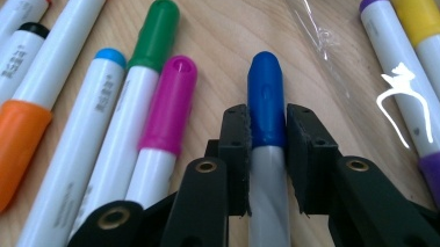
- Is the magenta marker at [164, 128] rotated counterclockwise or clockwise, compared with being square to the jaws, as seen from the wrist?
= clockwise
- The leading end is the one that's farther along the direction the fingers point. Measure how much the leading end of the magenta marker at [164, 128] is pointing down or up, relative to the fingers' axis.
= up by 49°
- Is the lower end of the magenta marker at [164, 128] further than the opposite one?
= no
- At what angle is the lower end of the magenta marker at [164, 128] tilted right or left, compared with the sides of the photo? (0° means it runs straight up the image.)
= left by 14°
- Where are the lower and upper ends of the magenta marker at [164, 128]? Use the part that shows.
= [145, 208] and [182, 55]
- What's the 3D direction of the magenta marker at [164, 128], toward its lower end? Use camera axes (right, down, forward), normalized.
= [-0.15, 0.94, -0.32]
